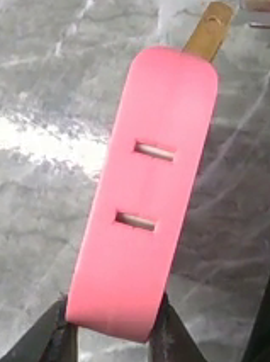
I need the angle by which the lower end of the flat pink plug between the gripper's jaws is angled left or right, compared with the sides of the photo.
Left by 16°

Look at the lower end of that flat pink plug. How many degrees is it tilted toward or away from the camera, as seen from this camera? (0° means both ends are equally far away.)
0°

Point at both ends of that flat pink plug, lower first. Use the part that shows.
column 101, row 333 and column 183, row 50

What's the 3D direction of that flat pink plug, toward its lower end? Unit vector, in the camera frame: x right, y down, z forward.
(-0.28, 0.96, -0.01)

